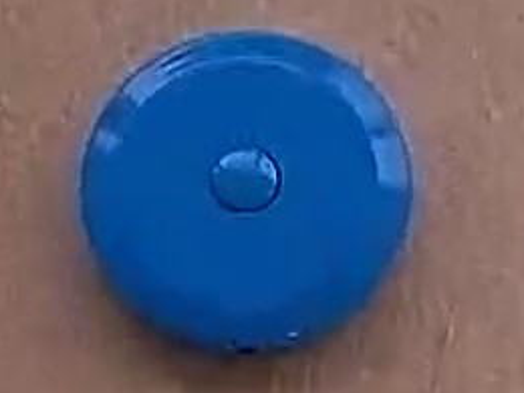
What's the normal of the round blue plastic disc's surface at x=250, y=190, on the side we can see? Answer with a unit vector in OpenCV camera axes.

x=0.00, y=-0.26, z=-0.97

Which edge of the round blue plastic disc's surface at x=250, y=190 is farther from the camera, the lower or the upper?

Upper

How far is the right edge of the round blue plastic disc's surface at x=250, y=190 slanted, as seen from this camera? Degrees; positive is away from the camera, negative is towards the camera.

0

